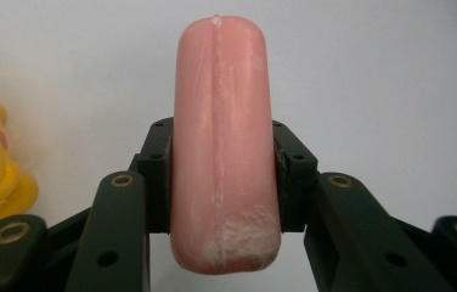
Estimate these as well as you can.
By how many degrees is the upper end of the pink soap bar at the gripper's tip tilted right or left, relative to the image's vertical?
Left by 1°
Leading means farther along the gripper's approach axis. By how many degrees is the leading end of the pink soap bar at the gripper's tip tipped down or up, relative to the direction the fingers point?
Up by 59°
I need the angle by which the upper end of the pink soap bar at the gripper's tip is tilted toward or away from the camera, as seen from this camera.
Away by 16°
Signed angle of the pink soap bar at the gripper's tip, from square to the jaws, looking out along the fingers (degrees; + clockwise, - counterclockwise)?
0
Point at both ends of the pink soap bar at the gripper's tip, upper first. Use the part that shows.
x=219, y=16 and x=224, y=273
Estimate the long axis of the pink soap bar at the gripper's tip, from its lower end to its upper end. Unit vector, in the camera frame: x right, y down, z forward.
(-0.02, -0.97, 0.23)
